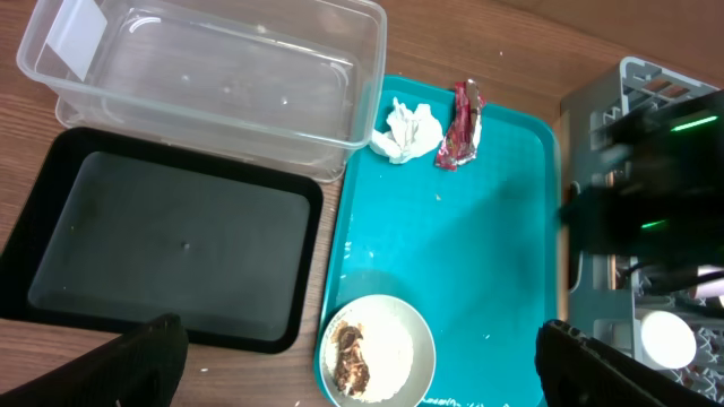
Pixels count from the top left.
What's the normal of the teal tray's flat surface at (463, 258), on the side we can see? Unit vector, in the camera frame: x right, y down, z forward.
(0.23, -0.27, -0.93)
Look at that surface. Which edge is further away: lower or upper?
Upper
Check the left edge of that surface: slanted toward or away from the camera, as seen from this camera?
Toward
